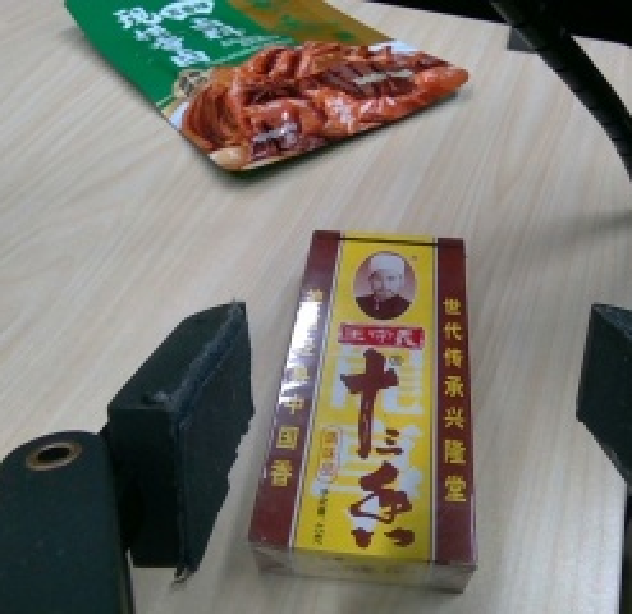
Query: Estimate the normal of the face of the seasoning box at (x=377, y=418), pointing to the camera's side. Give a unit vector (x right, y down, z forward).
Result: x=-0.05, y=-0.64, z=-0.77
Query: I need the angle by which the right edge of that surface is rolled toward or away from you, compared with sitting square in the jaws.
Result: away by 1 degree
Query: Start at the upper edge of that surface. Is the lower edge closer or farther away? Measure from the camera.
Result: closer
